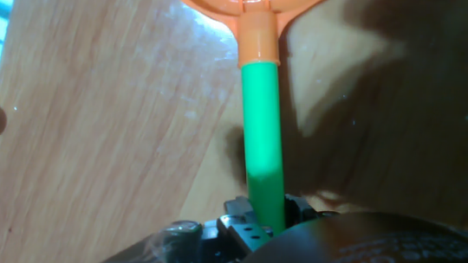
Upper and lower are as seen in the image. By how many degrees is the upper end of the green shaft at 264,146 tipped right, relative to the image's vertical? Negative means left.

-4

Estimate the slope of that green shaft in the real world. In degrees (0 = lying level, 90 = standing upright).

22 deg

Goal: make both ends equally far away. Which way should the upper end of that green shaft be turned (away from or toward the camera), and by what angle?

Turn it toward the camera by 4 deg

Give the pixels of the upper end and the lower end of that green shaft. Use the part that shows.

258,62 and 270,234

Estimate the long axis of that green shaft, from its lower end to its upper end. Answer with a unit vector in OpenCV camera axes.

[-0.05, -0.99, 0.12]

